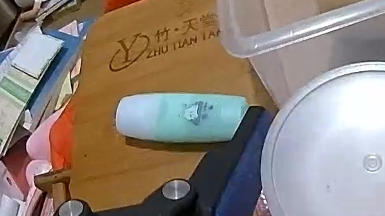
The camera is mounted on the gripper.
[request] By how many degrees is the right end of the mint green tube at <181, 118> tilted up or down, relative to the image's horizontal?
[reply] 0 degrees.
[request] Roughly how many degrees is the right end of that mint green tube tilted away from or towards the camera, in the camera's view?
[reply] Towards the camera by 27 degrees.
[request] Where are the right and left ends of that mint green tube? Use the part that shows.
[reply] <248, 117> and <115, 117>
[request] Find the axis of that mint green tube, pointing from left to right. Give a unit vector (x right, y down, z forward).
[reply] [0.91, -0.04, -0.41]
